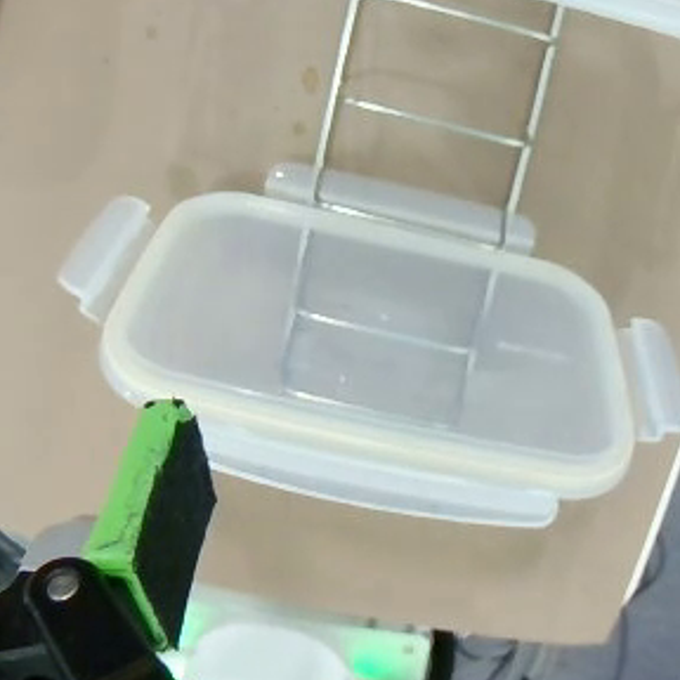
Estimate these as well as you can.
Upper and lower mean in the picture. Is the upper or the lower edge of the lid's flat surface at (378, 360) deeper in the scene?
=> upper
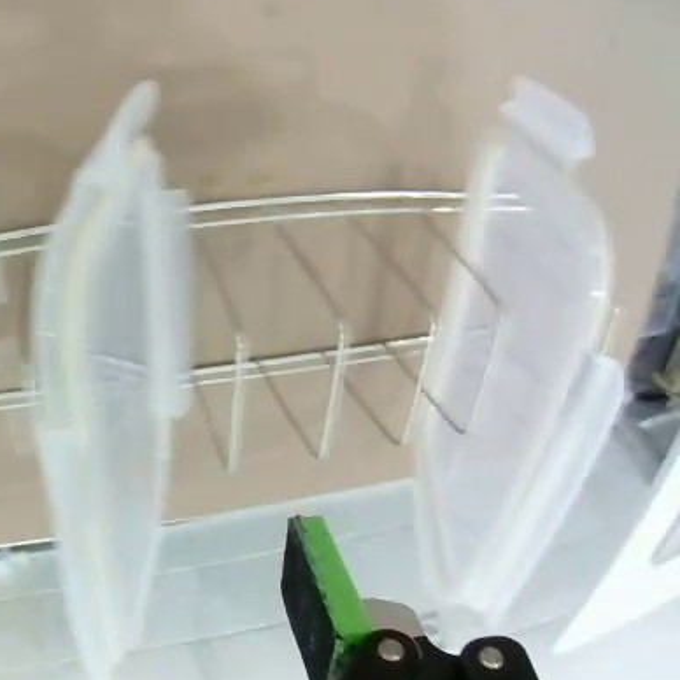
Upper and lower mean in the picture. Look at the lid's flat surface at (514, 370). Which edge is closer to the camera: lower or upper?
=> lower
